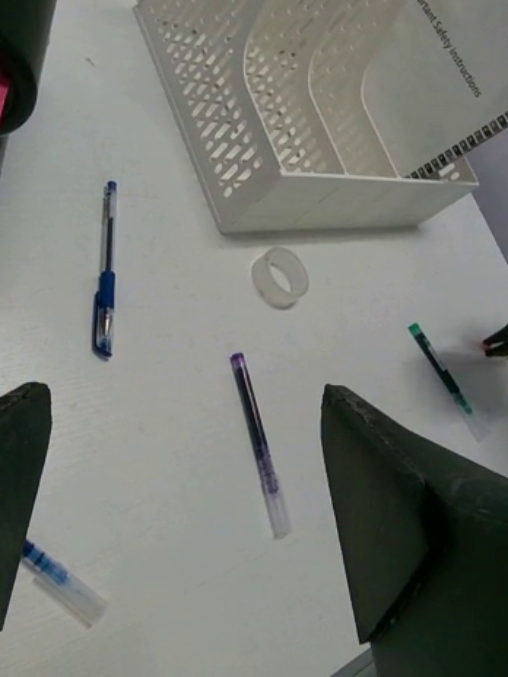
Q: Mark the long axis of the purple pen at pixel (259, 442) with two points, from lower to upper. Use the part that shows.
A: (284, 537) and (236, 353)
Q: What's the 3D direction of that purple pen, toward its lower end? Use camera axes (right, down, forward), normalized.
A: (0.25, 0.94, -0.24)
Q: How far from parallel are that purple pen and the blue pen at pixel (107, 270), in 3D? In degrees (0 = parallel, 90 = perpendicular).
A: 16 deg
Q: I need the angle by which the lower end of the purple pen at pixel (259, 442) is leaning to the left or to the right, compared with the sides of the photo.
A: right by 15 deg
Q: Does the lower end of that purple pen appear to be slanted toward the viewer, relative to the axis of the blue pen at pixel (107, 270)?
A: no
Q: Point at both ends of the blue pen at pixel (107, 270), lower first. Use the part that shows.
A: (102, 358) and (112, 181)
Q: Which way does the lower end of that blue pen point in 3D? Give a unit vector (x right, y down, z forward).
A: (0.07, 0.90, -0.44)
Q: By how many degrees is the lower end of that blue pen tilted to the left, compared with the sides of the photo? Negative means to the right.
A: 3
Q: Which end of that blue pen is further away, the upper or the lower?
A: upper
